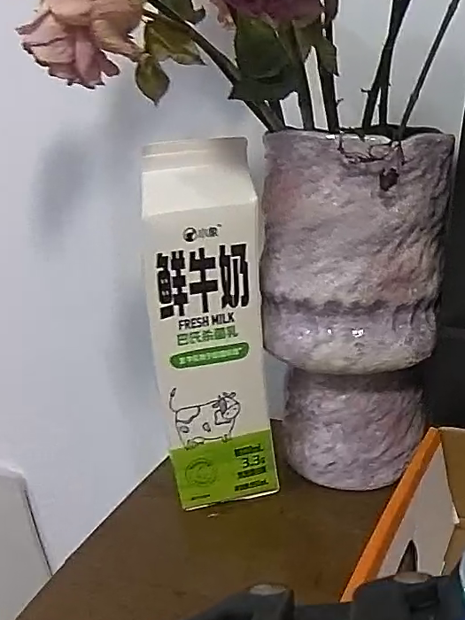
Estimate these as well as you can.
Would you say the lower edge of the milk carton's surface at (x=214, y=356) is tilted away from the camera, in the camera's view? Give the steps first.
Normal (right, down, forward): x=0.15, y=0.27, z=-0.95
Result: yes
